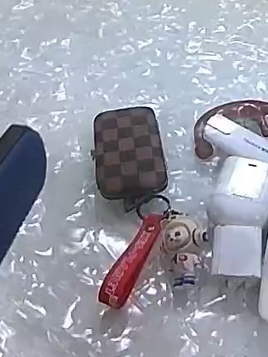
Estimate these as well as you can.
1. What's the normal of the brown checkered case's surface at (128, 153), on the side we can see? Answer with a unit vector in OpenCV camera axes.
[-0.17, -0.64, -0.75]
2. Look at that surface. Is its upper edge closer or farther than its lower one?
Farther
